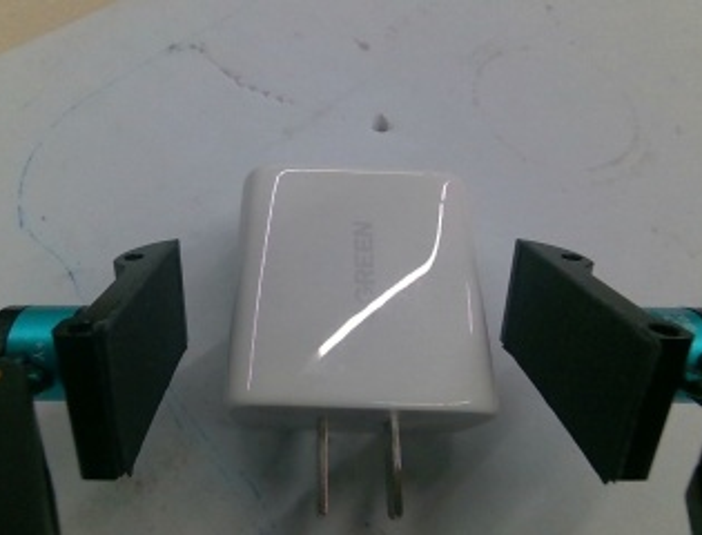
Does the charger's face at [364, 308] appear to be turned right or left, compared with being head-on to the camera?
Right.
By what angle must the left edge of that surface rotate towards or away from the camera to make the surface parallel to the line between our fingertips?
Turn it away from the camera by 2 degrees.
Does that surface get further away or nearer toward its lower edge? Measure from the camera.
Nearer.
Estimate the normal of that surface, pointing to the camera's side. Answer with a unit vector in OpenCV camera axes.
[0.12, -0.43, -0.89]
